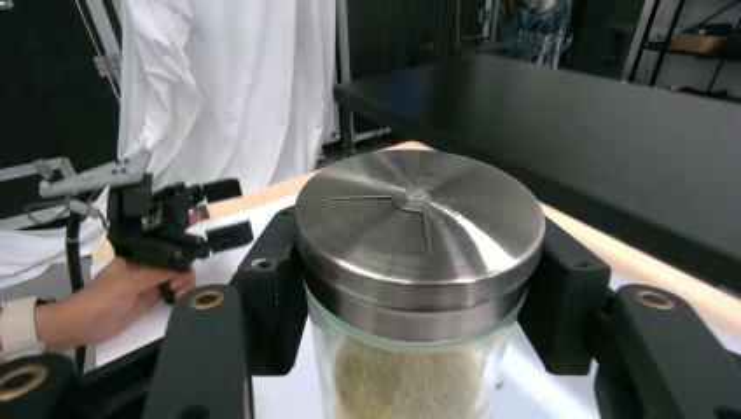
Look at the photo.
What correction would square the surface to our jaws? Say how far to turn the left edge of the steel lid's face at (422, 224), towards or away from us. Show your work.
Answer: Normal (right, down, forward): [0.01, -0.82, -0.57]
Line between the fingertips: [1.00, 0.01, 0.01]
Result: 0°
